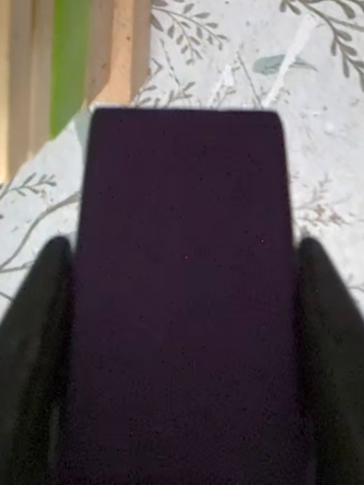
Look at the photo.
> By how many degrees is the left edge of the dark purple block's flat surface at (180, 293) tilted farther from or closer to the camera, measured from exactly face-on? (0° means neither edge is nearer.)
0°
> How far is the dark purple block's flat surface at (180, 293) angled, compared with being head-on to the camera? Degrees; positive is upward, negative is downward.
6
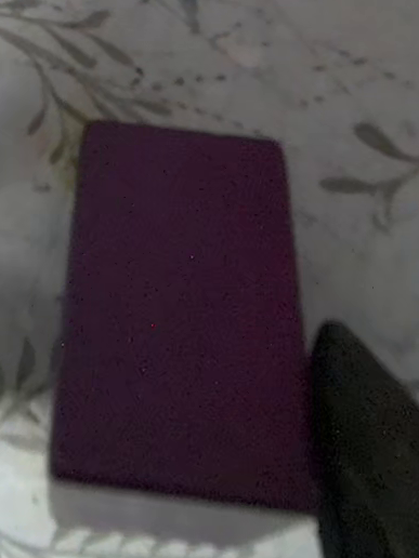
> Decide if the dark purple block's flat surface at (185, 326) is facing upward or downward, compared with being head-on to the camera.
upward
